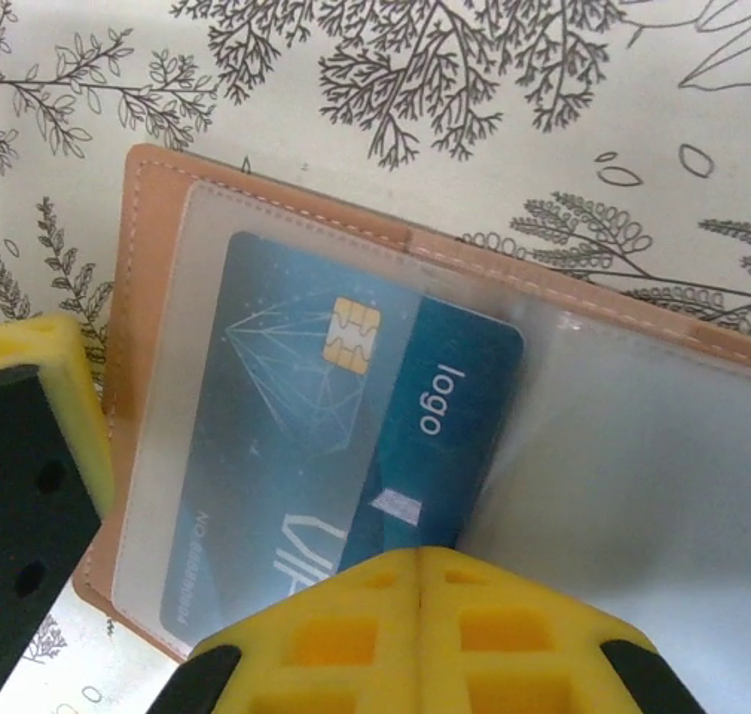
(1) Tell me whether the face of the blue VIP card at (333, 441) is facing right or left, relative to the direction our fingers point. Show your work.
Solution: Normal (right, down, forward): x=-0.43, y=0.15, z=-0.89
Fingers: x=0.05, y=-0.42, z=0.90
Result: Left.
